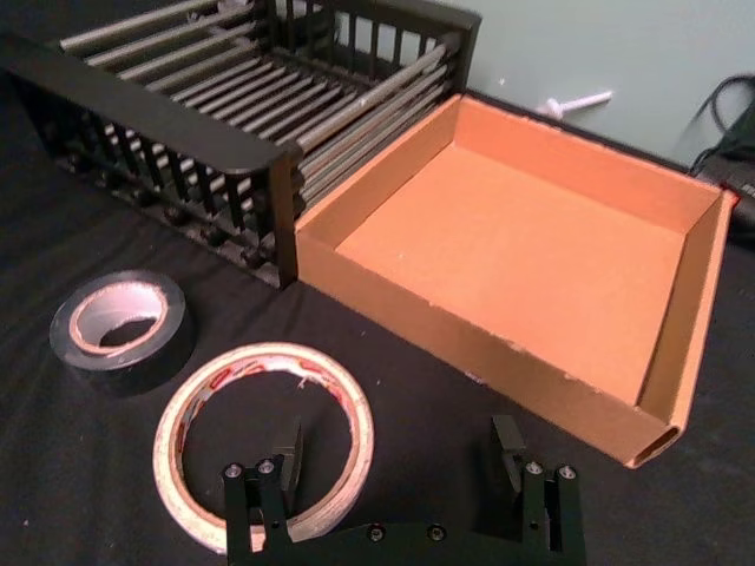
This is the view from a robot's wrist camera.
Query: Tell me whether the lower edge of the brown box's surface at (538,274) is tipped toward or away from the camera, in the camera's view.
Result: toward
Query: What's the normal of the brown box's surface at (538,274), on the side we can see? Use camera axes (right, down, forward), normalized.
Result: x=0.06, y=-0.68, z=-0.73
